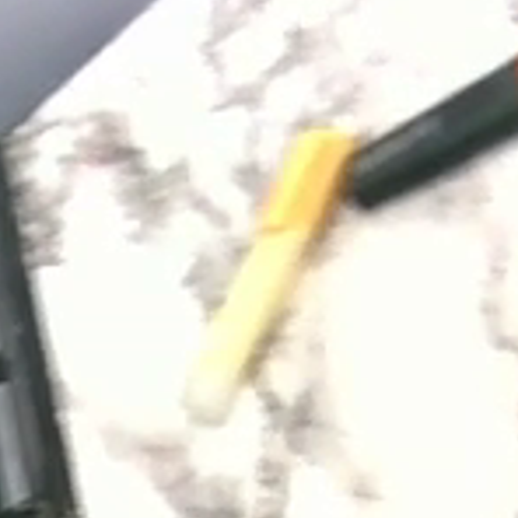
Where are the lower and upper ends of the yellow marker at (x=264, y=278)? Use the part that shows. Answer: (x=197, y=418) and (x=336, y=129)
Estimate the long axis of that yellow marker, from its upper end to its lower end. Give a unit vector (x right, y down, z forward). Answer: (-0.41, 0.87, -0.26)
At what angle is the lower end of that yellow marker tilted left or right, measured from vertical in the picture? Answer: 26 deg left
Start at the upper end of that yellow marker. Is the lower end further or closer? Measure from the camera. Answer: closer
